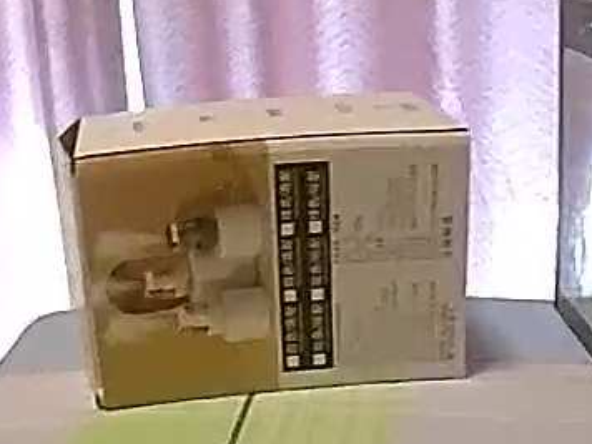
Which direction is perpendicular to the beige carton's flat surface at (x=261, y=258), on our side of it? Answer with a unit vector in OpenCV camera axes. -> (0.14, 0.22, -0.97)
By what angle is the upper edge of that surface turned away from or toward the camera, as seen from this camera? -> 14° toward the camera
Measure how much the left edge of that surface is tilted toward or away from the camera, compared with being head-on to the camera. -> 7° toward the camera
